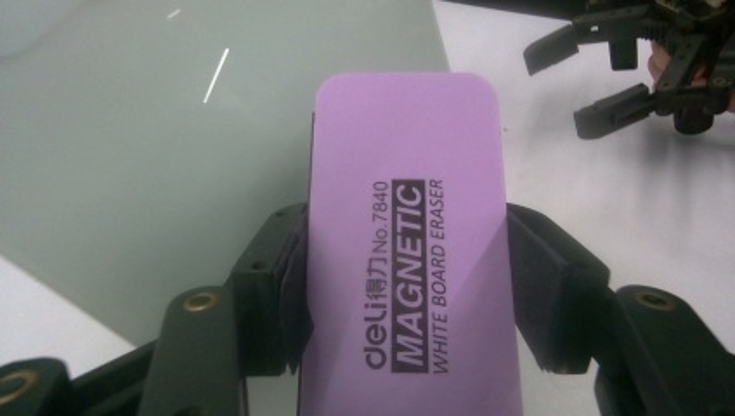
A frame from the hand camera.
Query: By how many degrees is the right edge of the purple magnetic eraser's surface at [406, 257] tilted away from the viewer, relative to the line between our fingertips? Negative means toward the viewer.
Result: 2
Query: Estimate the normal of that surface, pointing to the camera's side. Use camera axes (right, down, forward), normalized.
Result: x=0.04, y=-0.23, z=-0.97
